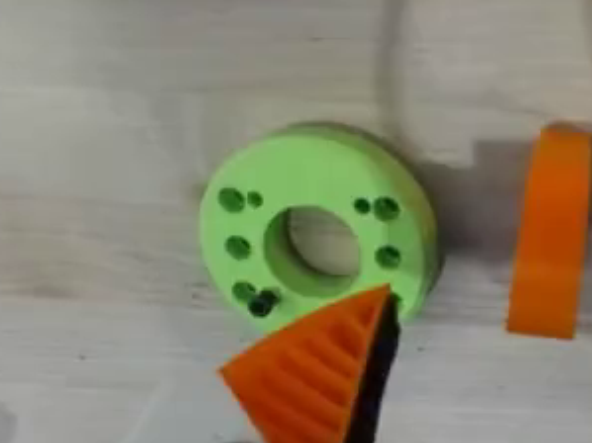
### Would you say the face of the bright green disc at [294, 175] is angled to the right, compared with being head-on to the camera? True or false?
False

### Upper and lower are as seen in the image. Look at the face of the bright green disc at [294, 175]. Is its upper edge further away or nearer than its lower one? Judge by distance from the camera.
Nearer

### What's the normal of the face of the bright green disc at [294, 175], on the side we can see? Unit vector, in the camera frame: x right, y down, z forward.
[-0.37, 0.34, -0.86]

